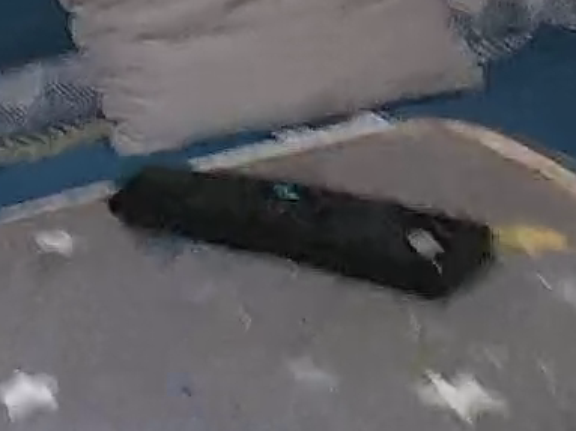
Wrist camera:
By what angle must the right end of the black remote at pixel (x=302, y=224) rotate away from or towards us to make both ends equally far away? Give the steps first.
Ends: right (x=490, y=273); left (x=111, y=187)
Axis, left to right (right, down, forward): x=0.77, y=0.13, z=-0.62
Result: Turn it away from us by 39 deg

